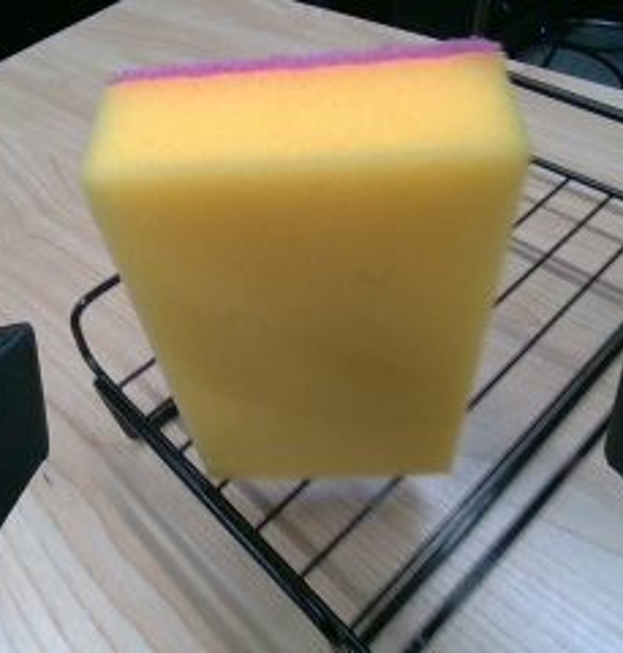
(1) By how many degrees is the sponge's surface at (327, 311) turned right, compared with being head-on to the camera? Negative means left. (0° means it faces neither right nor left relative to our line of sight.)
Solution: 0
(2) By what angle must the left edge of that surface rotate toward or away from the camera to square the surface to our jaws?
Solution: Turn it toward the camera by 3 deg.
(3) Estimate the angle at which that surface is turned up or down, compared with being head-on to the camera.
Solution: Down by 48 deg.
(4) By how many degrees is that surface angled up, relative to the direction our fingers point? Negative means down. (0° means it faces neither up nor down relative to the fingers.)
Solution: -32
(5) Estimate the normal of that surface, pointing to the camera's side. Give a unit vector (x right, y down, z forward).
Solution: [-0.02, 0.76, -0.64]
